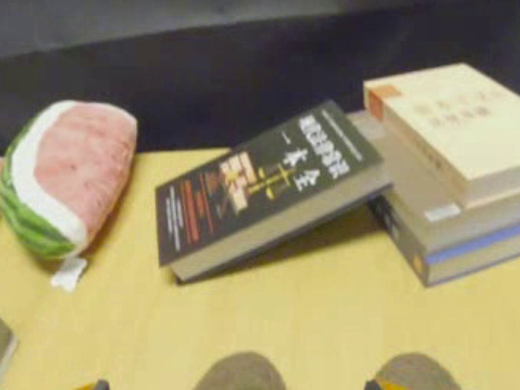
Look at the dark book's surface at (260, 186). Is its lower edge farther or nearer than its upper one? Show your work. Normal (right, down, forward): (-0.45, -0.67, -0.60)
Result: nearer
